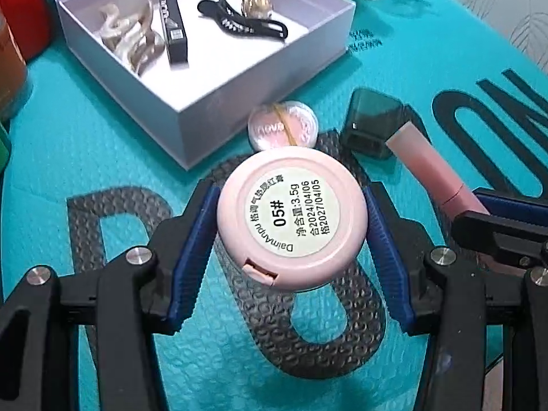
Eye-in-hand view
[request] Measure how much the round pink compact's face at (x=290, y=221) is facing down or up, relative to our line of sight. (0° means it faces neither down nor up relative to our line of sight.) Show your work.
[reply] Normal (right, down, forward): [0.04, -0.31, -0.95]
Result: 16 degrees up
